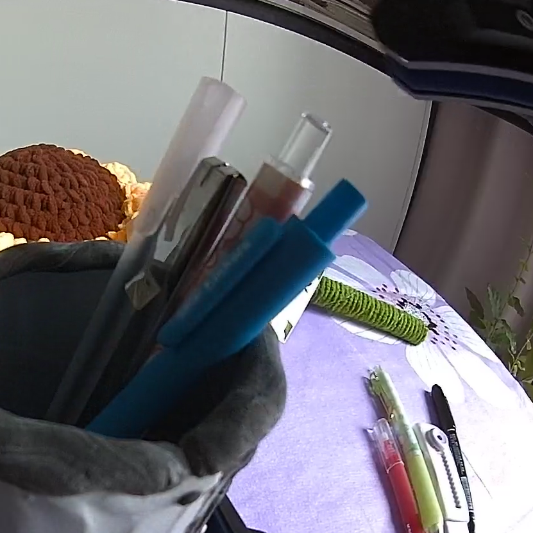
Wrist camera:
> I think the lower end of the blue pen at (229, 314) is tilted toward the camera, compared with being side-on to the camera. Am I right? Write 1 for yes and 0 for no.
0
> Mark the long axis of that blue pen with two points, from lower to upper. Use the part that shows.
(98, 441) and (352, 185)
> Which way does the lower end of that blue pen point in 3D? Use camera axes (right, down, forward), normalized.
[-0.69, 0.71, 0.12]
